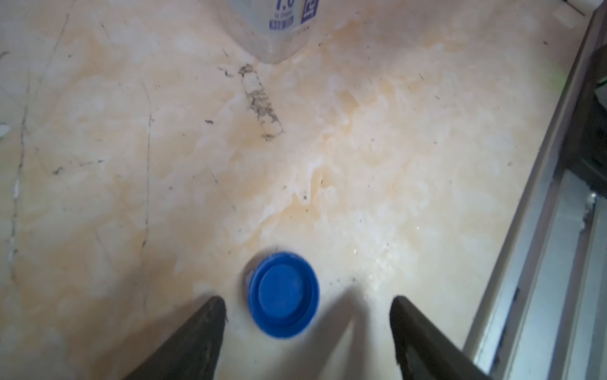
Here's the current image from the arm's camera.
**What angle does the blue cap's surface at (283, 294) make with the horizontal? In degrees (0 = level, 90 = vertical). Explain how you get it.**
Normal (right, down, forward): (0.17, -0.30, -0.94)
Up: (0.17, -0.33, -0.93)
Result: 2°.

